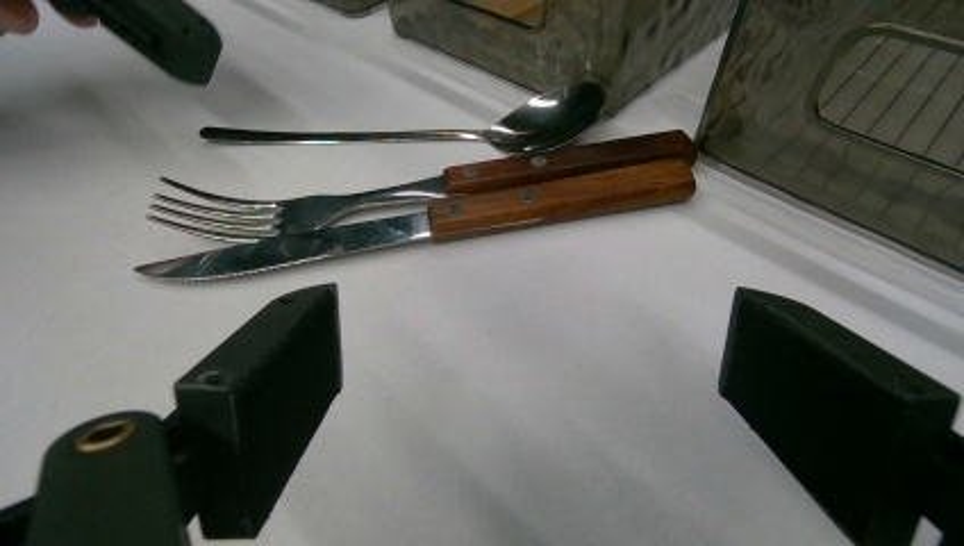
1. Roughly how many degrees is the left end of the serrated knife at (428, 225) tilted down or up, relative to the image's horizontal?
Down by 11°
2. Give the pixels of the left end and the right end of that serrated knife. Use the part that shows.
(138, 280) and (693, 175)
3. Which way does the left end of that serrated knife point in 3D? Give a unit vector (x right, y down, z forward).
x=-0.98, y=0.19, z=-0.02
